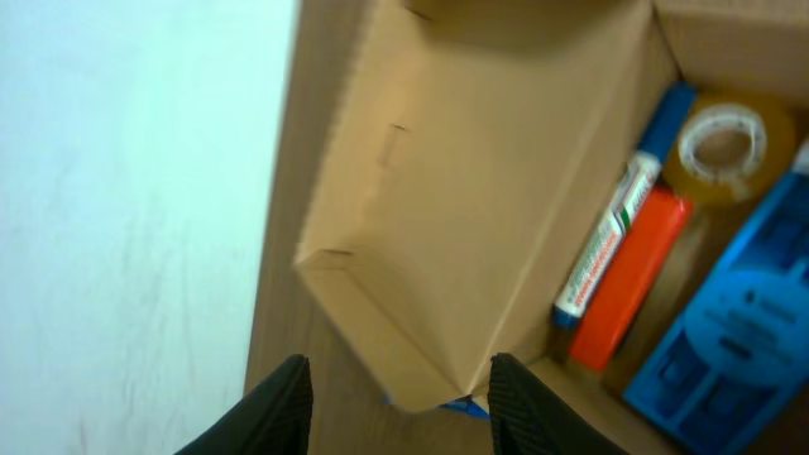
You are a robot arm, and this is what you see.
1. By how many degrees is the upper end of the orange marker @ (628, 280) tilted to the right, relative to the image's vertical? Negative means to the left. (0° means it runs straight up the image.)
29
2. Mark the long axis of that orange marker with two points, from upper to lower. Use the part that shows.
(675, 193) and (582, 363)
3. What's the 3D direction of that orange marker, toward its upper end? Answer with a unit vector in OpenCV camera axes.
x=0.37, y=-0.91, z=-0.20
